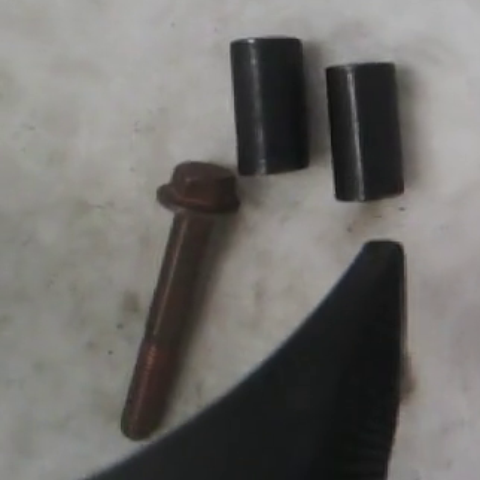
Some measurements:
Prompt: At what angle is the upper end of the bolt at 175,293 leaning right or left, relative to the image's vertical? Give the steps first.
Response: Ends: upper 208,163; lower 139,439
Result: 14 degrees right

